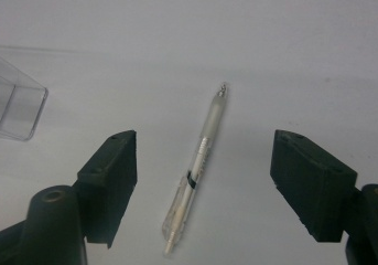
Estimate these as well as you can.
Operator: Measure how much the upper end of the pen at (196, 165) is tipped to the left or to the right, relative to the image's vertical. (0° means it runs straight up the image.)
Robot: right by 21 degrees
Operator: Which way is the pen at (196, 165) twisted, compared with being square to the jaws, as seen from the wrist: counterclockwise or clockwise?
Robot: CW
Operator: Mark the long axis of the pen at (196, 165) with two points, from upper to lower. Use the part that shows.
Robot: (227, 84) and (163, 253)
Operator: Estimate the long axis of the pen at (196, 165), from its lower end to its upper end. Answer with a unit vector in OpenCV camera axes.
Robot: (0.36, -0.91, 0.19)
